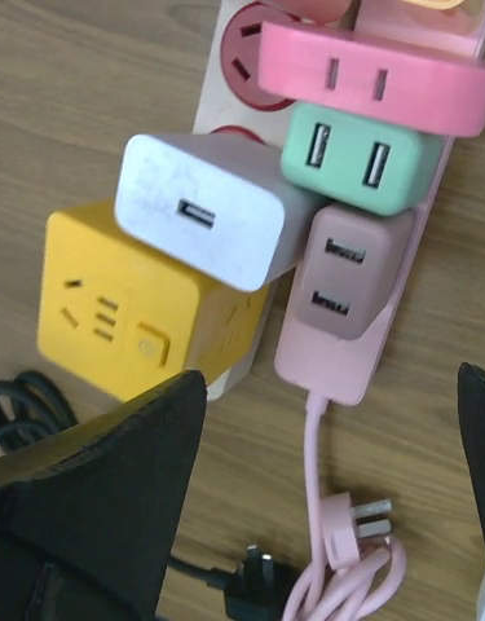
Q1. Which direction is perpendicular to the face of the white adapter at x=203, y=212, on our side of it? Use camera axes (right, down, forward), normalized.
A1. x=-0.46, y=0.32, z=-0.83

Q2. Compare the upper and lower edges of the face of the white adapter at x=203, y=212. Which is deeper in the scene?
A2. the lower edge

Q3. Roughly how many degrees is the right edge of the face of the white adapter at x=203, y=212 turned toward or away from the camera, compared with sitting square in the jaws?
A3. toward the camera by 17°

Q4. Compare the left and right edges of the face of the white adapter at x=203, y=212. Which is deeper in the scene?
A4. the left edge

